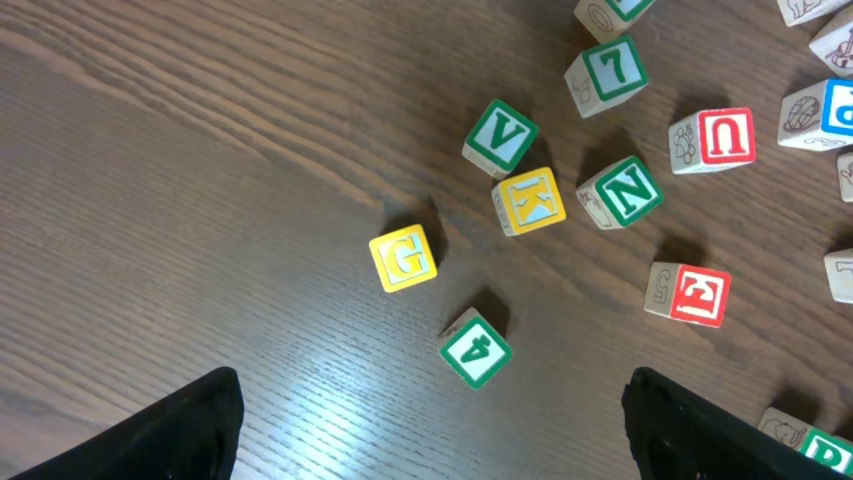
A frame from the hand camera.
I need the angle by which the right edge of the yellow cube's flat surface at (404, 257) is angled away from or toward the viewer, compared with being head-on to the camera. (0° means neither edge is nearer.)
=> 3° toward.
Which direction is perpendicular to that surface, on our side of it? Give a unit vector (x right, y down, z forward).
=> [0.00, -0.01, -1.00]
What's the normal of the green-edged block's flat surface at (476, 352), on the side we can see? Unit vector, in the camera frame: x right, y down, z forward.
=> [-0.01, -0.01, -1.00]
